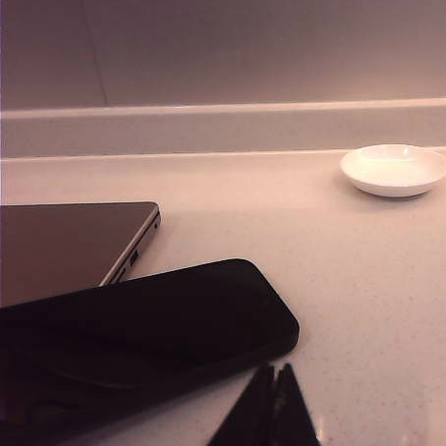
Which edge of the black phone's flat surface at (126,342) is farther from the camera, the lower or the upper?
the upper edge
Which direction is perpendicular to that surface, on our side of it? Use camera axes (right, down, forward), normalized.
(0.00, -0.87, -0.49)
